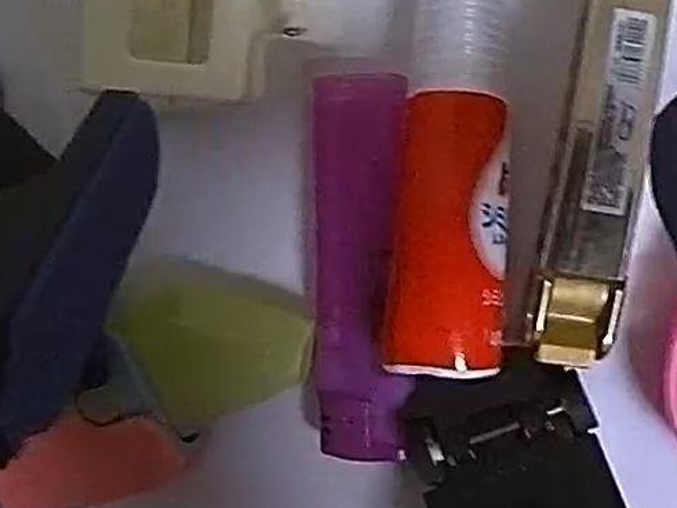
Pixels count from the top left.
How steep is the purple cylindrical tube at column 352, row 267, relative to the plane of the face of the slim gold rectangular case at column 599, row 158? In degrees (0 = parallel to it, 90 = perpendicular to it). 0°
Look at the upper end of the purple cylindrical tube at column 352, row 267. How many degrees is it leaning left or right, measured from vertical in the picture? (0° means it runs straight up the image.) 0°
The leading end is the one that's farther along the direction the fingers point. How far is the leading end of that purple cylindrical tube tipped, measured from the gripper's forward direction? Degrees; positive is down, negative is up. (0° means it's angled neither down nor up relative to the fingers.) -55
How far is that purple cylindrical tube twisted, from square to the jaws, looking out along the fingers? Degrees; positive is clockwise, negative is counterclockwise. 0
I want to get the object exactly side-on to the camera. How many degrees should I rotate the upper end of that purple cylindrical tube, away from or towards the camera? turn it 6° away from the camera
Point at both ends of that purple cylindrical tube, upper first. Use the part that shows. column 354, row 69 and column 352, row 463
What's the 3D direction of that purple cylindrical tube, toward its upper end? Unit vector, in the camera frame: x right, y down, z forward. x=0.01, y=-1.00, z=-0.08
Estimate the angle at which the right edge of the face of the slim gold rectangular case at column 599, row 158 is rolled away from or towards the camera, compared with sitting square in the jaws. 8° towards the camera
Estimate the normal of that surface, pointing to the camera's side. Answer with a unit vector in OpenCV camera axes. x=-0.20, y=0.08, z=-0.98
